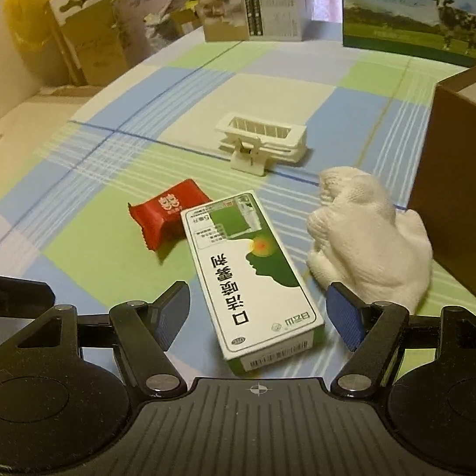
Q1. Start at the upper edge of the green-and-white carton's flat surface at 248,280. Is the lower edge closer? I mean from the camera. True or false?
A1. True

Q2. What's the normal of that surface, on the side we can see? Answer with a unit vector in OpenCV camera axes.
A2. (-0.14, -0.63, -0.77)

